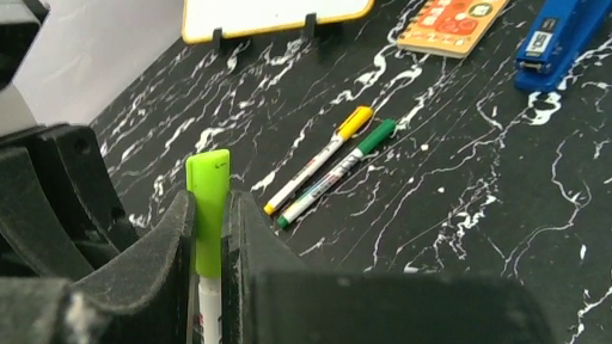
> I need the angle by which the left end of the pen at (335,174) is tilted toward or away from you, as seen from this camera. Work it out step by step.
Ends: left (279,225); right (394,121)
Axis, right to left (right, down, forward): [-0.73, 0.66, -0.17]
Result: 13 deg toward me
